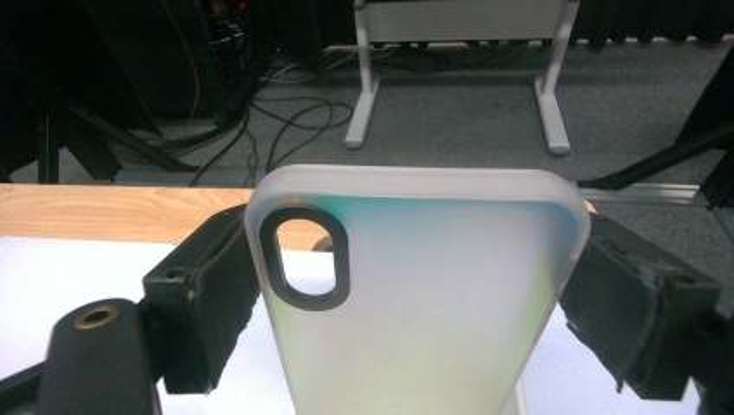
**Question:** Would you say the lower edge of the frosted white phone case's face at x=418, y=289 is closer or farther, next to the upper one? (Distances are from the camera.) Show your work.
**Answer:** Normal (right, down, forward): (-0.05, 0.54, -0.84)
Result: Farther.

